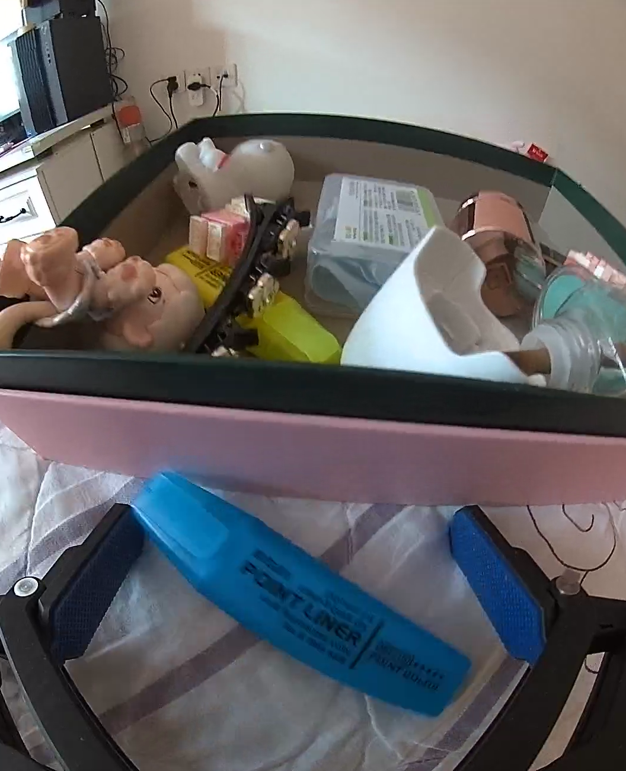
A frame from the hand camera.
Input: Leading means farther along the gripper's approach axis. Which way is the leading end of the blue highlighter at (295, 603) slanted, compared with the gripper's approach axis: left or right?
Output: Left
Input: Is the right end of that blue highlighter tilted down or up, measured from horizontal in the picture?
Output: Down
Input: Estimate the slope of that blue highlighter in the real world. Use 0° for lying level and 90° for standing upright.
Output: 6 degrees
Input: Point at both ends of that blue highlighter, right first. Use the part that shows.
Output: (460, 692) and (144, 486)
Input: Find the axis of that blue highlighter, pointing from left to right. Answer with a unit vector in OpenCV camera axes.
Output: x=0.83, y=0.52, z=-0.21
